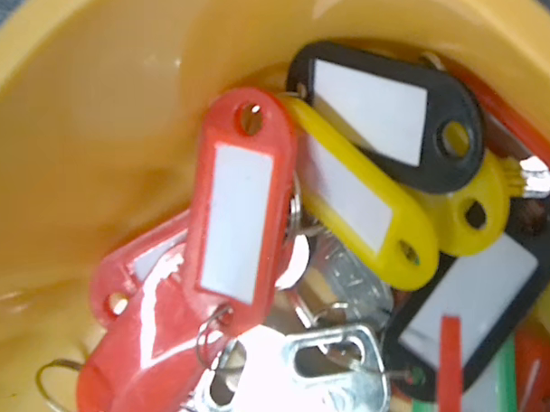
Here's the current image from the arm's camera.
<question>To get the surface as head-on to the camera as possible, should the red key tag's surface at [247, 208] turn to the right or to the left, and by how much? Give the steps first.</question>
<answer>Normal (right, down, forward): (-0.43, 0.18, -0.89)
Result: Turn it right by 28 degrees.</answer>
